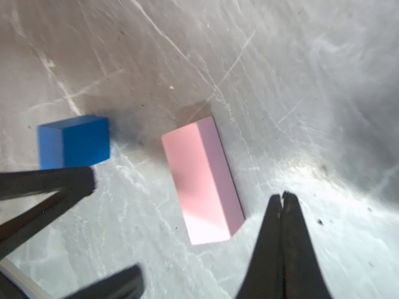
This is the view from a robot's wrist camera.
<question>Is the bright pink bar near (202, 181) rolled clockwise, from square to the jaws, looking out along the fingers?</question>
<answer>no</answer>
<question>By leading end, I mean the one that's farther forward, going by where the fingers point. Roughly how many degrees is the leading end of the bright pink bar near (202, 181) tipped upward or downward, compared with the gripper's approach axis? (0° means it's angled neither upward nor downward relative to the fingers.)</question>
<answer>up by 57°</answer>
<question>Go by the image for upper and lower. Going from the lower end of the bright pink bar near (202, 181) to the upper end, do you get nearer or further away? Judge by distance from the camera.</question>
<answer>nearer</answer>
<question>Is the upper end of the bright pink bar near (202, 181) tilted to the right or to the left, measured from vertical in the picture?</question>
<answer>left</answer>
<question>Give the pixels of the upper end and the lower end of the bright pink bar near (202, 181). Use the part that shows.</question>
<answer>(187, 124) and (219, 244)</answer>
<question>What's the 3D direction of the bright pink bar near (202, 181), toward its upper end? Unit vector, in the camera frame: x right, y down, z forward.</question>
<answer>[-0.30, -0.95, -0.11]</answer>
